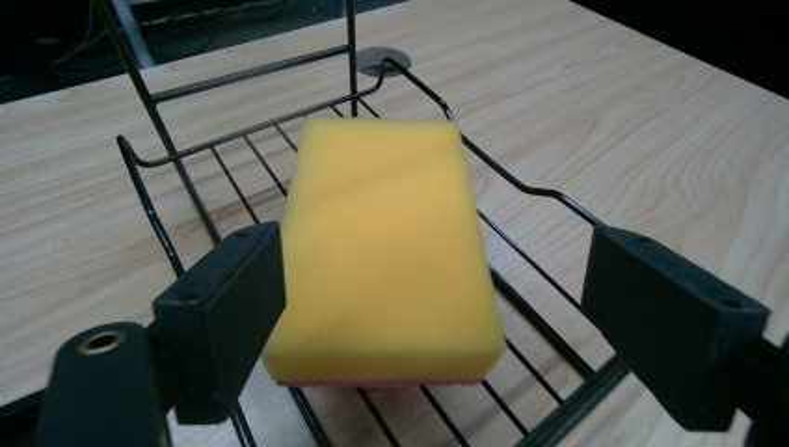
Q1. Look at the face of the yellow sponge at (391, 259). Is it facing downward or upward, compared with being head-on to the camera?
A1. up

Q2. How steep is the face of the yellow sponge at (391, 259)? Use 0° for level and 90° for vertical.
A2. 1°

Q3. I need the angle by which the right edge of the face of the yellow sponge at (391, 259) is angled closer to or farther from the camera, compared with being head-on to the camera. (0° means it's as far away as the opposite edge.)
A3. 2° farther

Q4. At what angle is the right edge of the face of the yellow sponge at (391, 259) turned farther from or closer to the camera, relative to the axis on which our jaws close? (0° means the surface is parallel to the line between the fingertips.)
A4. 2° farther

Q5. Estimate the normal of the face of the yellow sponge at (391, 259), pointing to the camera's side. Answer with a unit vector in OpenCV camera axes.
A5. [0.03, -0.64, -0.77]

